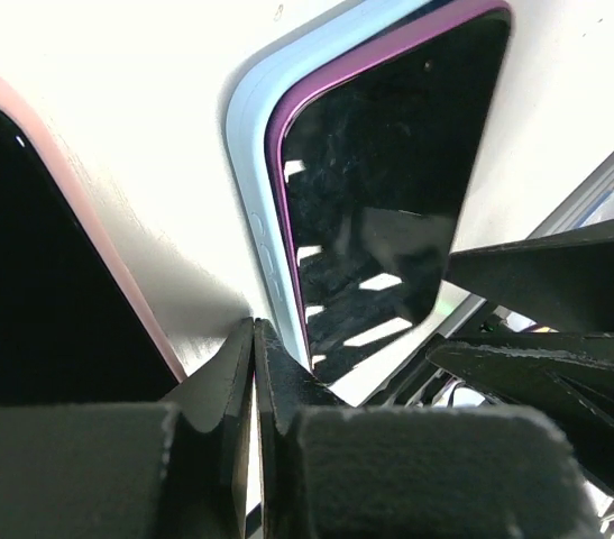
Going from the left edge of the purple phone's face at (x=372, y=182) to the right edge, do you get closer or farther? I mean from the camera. Farther.
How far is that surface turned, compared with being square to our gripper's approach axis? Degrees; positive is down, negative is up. -5
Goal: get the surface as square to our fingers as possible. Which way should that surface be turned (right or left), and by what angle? Turn it 33° left.
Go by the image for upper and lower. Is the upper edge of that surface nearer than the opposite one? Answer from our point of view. Yes.
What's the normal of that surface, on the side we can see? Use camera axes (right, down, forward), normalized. (0.60, 0.59, -0.53)
